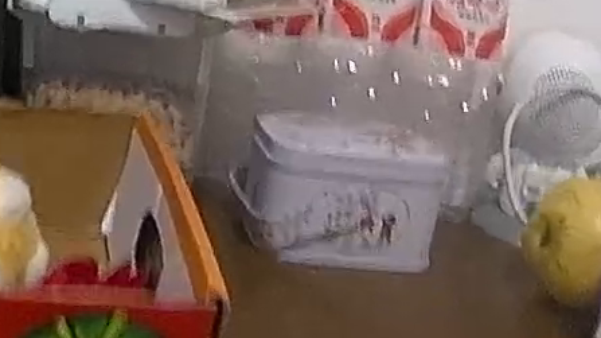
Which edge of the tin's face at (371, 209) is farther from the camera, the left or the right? the right edge
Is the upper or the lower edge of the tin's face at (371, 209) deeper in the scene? the lower edge
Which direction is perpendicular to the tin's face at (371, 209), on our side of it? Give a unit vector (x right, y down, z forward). (0.27, 0.25, -0.93)
